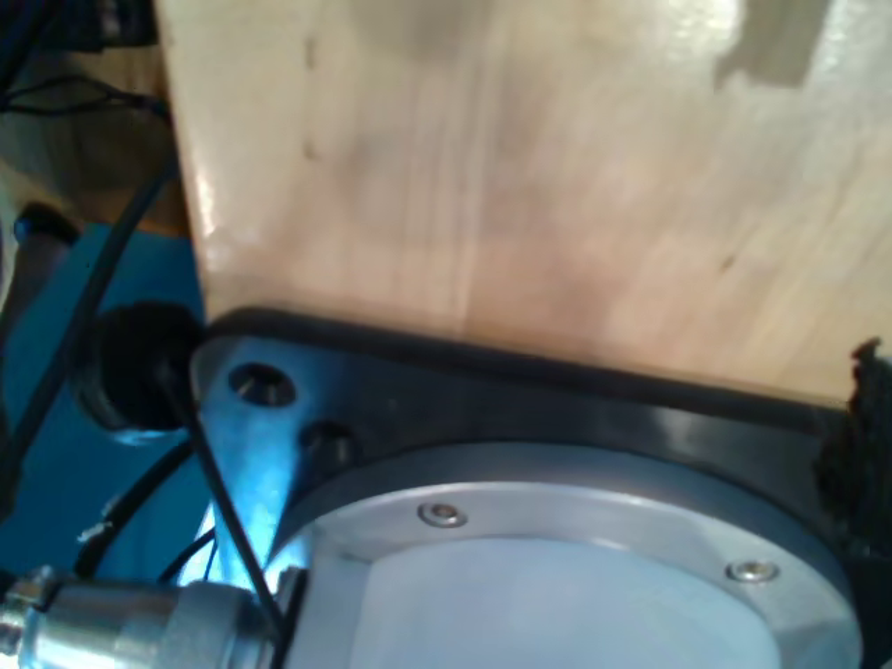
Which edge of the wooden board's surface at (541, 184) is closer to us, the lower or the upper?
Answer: upper
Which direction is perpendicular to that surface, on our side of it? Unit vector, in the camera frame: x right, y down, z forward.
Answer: (-0.13, 0.72, -0.68)
